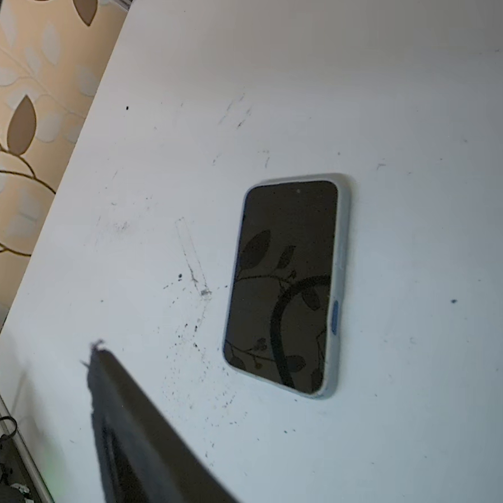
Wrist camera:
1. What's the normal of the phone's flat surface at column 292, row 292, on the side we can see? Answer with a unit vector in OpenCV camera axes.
(-0.54, -0.30, -0.79)
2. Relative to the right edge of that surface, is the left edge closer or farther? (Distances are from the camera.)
farther
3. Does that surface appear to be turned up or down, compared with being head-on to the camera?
up
